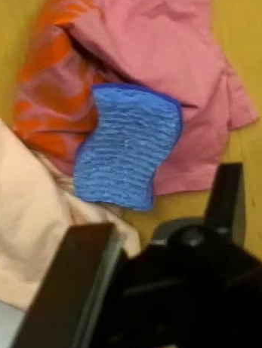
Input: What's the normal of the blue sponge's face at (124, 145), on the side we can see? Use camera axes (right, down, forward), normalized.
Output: [-0.20, 0.60, -0.77]
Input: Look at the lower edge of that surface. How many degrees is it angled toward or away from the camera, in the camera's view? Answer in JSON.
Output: {"direction": "away", "degrees": 35}
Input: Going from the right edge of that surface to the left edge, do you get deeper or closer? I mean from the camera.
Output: Deeper
